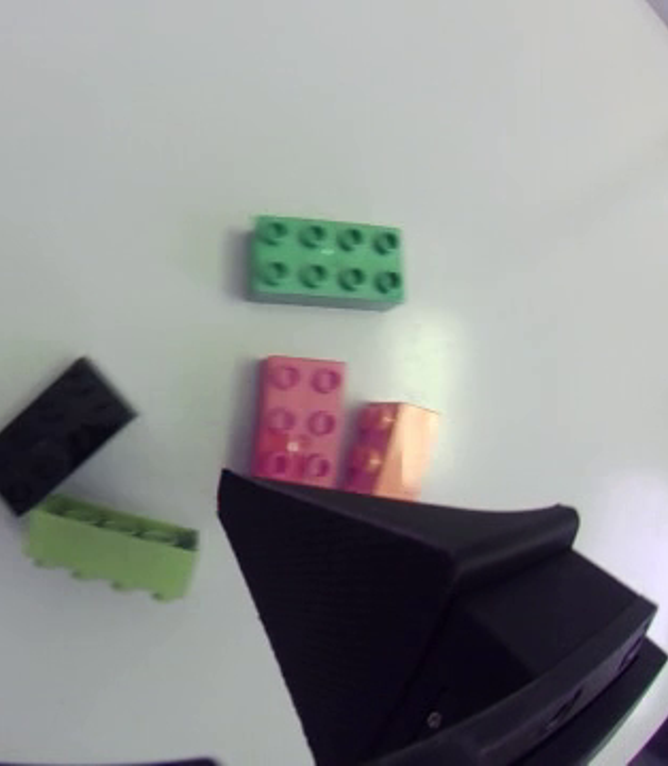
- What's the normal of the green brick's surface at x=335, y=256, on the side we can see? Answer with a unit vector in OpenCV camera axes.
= [0.28, -0.02, -0.96]
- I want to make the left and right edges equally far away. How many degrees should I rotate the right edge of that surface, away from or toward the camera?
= Turn it toward the camera by 17°.
